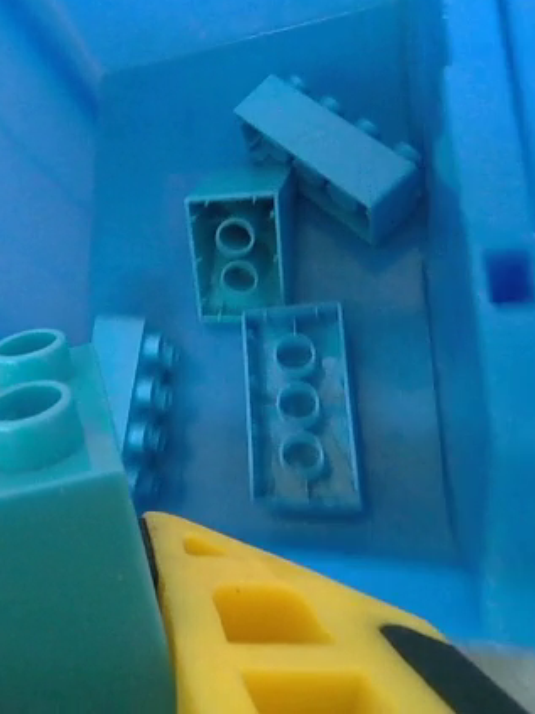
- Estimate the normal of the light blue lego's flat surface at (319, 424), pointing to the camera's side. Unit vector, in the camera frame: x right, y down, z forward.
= [-0.24, -0.22, -0.95]
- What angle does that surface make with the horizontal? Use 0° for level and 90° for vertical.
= 4 degrees
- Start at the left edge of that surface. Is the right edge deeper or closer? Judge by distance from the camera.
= closer
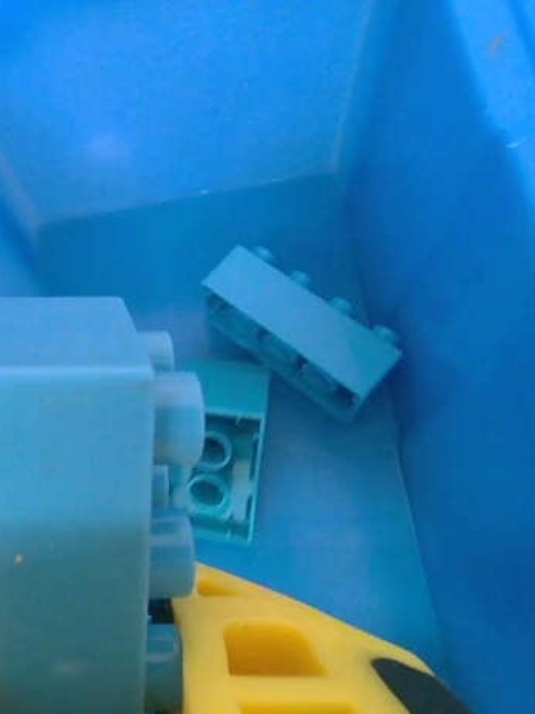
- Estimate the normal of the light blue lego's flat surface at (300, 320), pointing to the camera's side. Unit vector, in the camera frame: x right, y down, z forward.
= [0.03, -0.34, -0.94]
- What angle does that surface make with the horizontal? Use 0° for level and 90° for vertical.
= 1 degree
